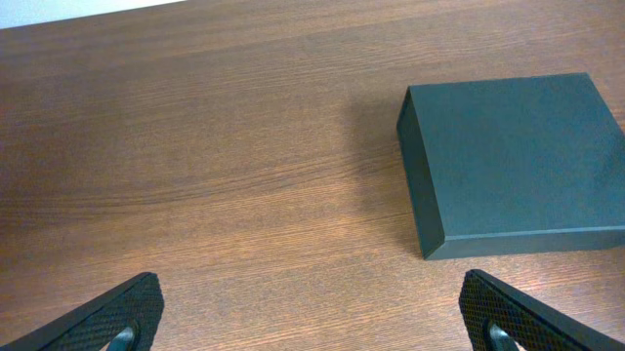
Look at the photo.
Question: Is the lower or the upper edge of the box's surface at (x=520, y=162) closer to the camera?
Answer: The lower edge.

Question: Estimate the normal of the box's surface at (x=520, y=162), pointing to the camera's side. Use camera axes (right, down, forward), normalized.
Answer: x=-0.05, y=-0.45, z=-0.89

